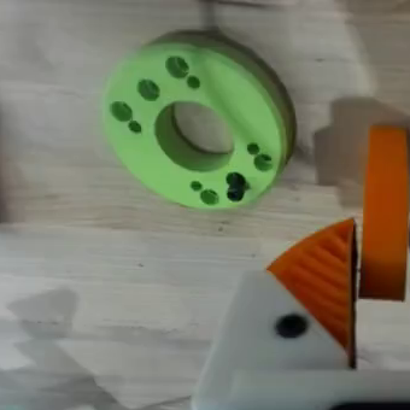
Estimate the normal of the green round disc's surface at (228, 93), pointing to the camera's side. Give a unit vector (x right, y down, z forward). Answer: (-0.32, 0.55, -0.77)
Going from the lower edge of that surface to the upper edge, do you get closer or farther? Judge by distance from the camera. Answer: Closer.
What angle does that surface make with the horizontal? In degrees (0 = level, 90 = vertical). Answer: 1°.
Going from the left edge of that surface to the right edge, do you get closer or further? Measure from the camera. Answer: Closer.
